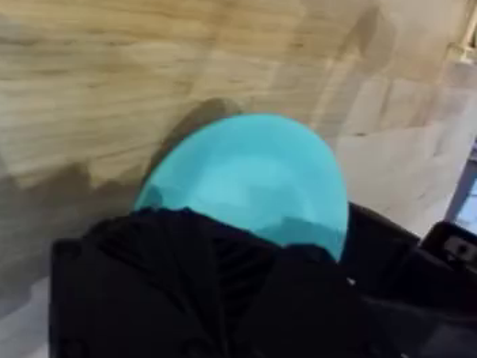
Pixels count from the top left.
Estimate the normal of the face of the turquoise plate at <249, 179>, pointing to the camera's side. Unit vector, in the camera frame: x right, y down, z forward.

x=0.59, y=0.26, z=-0.76

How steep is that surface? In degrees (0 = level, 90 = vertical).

27 deg.

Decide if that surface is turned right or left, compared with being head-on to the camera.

Right.

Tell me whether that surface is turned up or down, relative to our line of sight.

Down.

